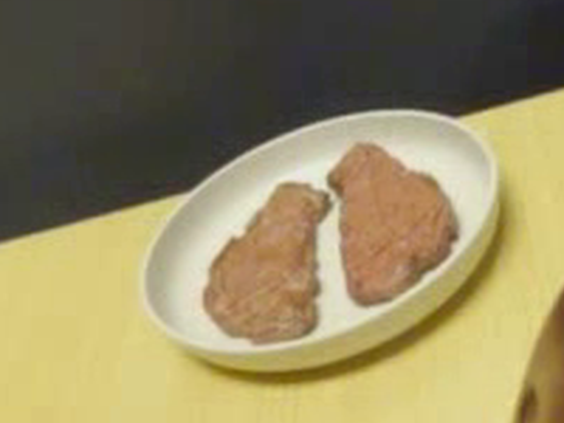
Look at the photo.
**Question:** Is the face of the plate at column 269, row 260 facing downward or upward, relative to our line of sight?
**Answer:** Upward.

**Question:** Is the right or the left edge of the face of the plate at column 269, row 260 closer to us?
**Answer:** The right edge.

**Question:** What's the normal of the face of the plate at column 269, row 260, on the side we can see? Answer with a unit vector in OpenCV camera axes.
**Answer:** x=-0.41, y=-0.74, z=-0.54

